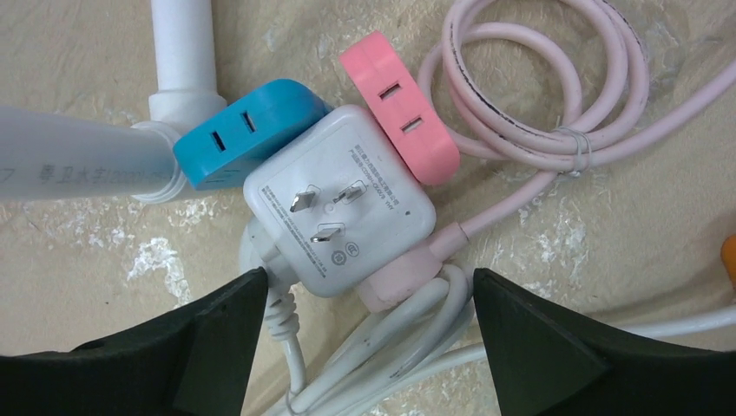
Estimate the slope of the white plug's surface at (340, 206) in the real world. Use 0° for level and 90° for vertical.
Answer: 2 deg.
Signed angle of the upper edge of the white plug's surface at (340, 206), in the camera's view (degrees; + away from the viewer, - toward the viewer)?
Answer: -6
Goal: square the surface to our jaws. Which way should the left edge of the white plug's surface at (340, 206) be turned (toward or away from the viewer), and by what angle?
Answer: Turn it toward the viewer by 4 deg.
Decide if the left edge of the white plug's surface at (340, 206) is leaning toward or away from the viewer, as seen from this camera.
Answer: Away.
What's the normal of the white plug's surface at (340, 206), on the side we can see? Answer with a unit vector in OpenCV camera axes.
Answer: x=-0.08, y=0.11, z=-0.99
